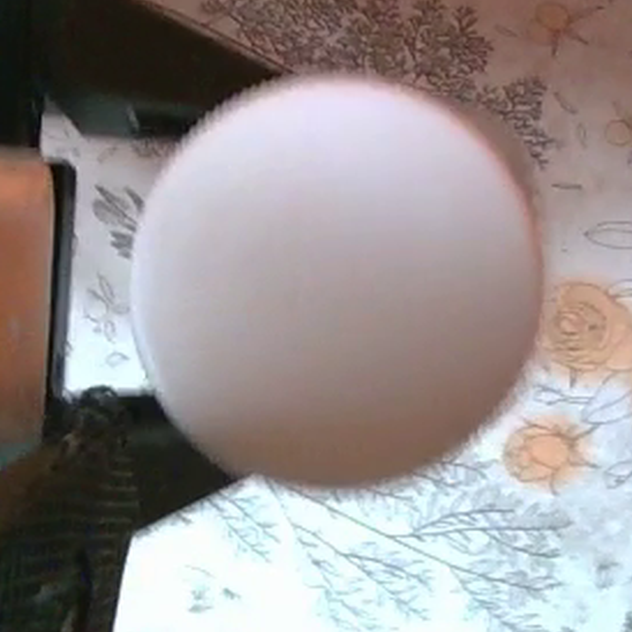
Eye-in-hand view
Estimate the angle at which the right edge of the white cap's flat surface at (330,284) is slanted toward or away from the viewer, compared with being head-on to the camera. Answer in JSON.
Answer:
{"direction": "none", "degrees": 0}
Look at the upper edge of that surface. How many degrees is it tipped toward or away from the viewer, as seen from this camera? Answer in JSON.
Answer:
{"direction": "toward", "degrees": 2}
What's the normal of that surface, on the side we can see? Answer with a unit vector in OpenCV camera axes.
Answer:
[-0.01, 0.07, -1.00]
